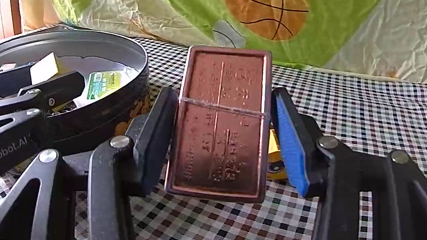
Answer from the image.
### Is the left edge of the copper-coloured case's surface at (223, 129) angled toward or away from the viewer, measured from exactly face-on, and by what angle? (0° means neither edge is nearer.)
1° away

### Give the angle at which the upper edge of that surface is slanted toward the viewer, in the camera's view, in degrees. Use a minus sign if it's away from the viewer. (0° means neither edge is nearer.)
-13

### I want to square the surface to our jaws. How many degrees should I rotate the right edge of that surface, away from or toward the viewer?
turn it 2° away from the viewer

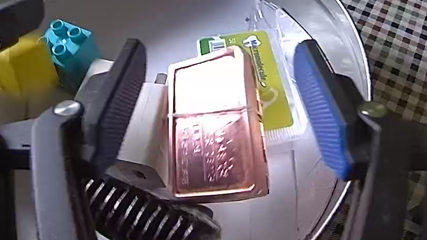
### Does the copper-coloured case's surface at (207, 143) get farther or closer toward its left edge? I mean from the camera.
farther

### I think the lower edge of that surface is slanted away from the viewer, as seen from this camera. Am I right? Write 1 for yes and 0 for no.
0

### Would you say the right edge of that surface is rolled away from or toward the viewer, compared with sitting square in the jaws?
toward

